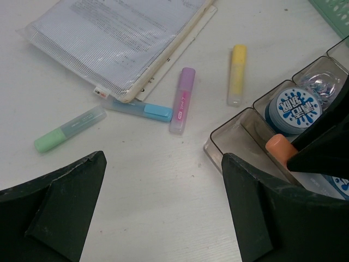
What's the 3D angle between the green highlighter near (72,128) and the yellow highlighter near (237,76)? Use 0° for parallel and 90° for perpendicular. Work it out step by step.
Ends: right (104,110); left (36,148)
Axis, left to right (right, down, forward): [0.79, -0.52, 0.33]
Other ends: upper (240,45); lower (234,106)
Other axis, lower to upper: [0.16, -0.96, 0.23]
Result: 46 degrees
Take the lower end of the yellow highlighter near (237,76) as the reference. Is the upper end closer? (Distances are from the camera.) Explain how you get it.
Ends: upper (240,45); lower (234,106)
Axis, lower to upper (right, down, forward): [0.16, -0.96, 0.23]
Result: no
